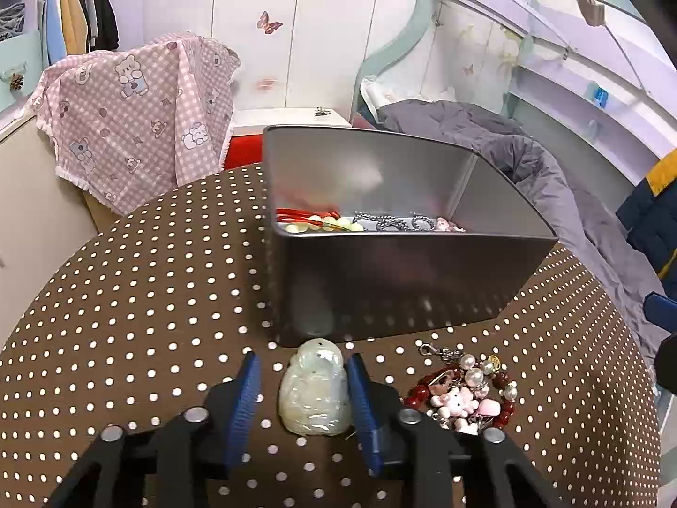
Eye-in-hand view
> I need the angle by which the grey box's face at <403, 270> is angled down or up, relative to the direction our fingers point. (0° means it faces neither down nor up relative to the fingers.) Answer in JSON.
{"direction": "down", "degrees": 37}
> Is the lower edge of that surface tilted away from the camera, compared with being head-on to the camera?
Yes
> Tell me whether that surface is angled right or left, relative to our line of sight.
Right
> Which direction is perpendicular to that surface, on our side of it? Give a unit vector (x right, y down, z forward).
x=0.23, y=0.70, z=-0.67
